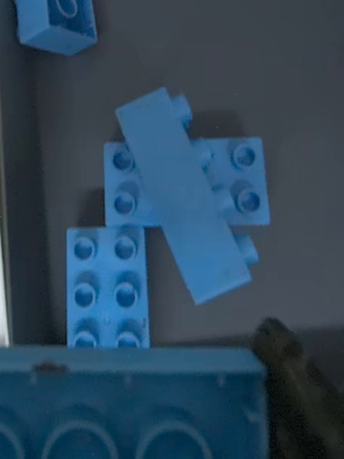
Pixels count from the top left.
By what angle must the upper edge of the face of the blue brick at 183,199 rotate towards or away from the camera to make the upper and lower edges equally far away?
turn it 4° towards the camera

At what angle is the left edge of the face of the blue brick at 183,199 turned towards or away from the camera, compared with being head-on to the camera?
5° towards the camera

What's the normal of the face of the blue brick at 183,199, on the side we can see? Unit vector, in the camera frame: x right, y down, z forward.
[0.06, -0.02, -1.00]

